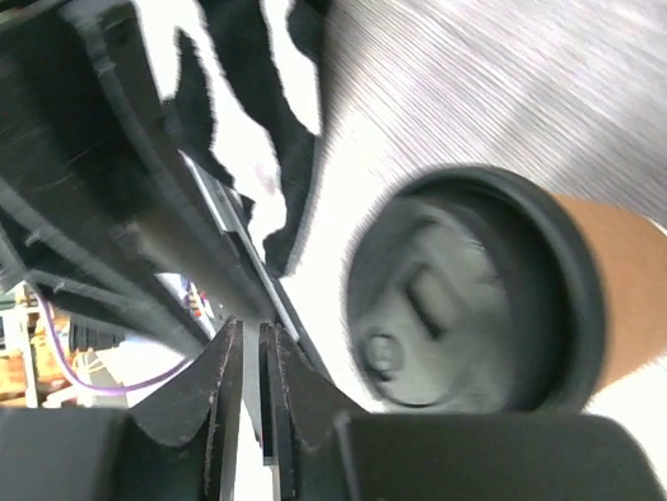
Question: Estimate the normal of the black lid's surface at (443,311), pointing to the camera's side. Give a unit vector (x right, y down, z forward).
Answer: (-0.81, 0.08, -0.58)

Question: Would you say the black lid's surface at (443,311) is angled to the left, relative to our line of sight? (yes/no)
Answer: Yes

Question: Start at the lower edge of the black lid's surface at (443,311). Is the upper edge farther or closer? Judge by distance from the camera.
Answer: Closer

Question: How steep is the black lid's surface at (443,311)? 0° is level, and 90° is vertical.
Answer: 2°

